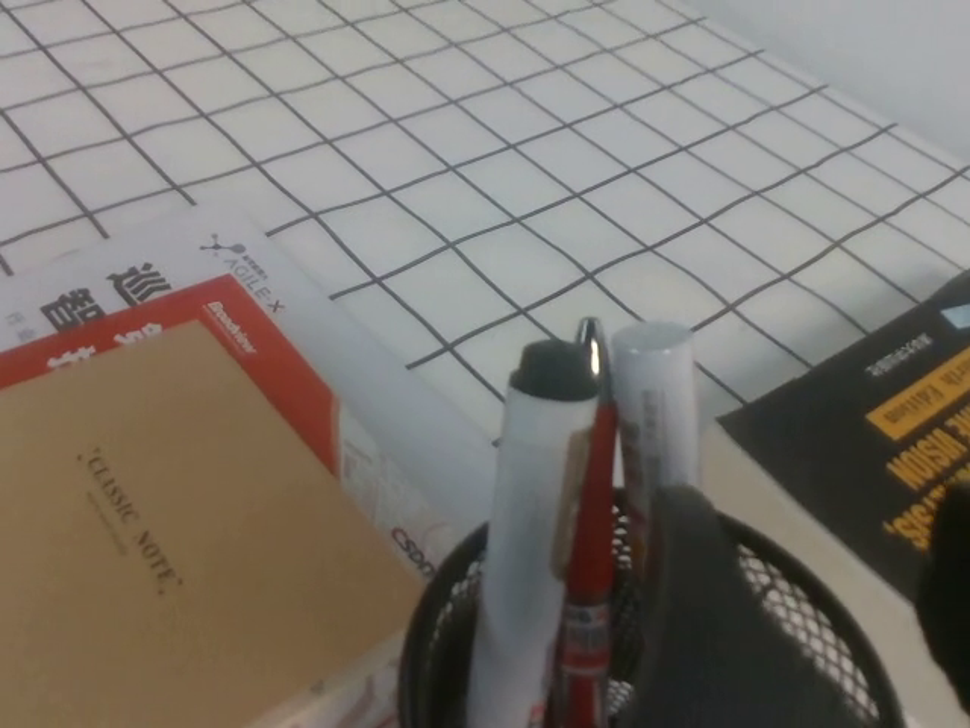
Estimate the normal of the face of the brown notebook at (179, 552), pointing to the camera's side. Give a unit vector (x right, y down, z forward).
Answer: (0.11, -0.73, -0.67)
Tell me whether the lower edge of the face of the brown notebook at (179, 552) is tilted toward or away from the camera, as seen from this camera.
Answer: toward the camera
